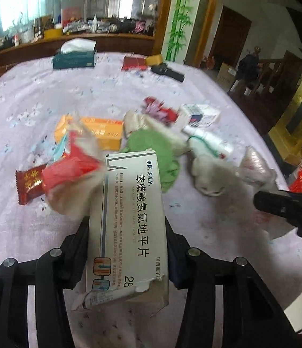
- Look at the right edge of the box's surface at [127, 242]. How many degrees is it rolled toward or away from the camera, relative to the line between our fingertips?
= Toward by 12 deg
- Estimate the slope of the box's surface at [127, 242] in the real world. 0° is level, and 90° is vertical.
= 17 deg
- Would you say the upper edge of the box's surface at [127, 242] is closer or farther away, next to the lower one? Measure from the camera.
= Farther away
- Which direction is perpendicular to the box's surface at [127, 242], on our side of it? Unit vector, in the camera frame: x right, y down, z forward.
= x=-0.06, y=-0.52, z=-0.85
